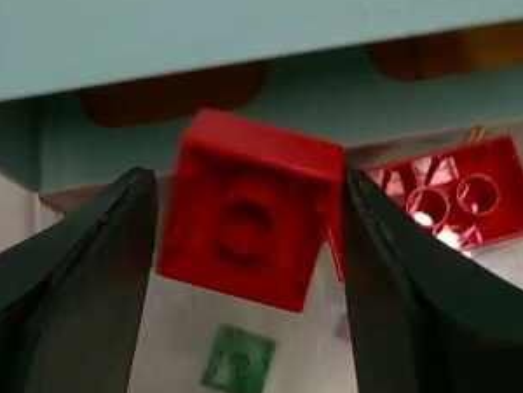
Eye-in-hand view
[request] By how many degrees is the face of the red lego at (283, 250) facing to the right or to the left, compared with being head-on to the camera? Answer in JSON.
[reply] {"direction": "left", "degrees": 4}
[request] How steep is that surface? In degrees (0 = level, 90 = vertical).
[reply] 28°
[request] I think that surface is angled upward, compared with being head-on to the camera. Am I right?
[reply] No
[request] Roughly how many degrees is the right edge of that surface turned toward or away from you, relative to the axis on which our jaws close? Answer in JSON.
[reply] {"direction": "toward", "degrees": 4}
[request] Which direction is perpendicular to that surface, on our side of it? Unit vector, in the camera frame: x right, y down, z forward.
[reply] x=-0.09, y=0.20, z=-0.98
